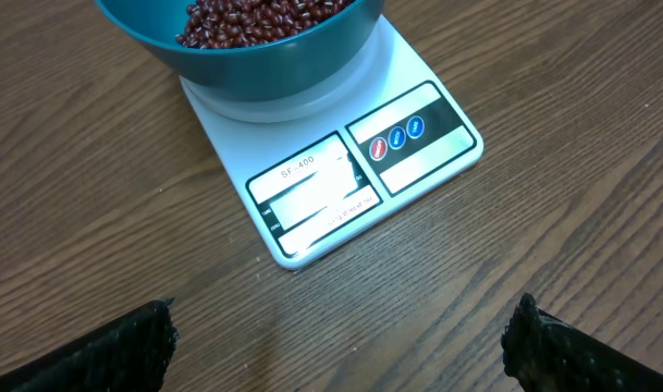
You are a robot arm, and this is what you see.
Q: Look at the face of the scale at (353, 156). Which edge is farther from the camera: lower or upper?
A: Upper.
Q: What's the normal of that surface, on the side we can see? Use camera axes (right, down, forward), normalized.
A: [-0.05, -0.27, -0.96]
